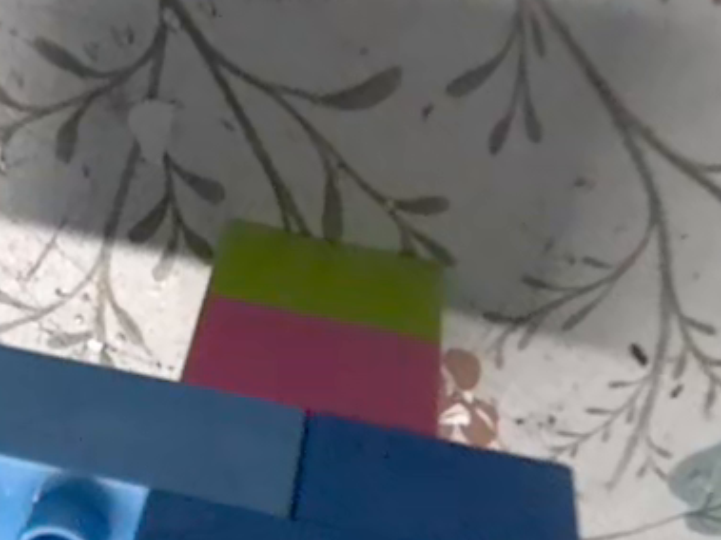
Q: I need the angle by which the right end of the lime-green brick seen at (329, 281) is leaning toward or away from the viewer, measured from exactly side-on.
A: 0 degrees
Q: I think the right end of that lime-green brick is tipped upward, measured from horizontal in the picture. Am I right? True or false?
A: false
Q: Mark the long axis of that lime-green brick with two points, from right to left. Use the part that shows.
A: (446, 306) and (214, 255)
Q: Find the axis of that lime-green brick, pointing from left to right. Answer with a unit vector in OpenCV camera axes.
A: x=0.98, y=0.20, z=0.01
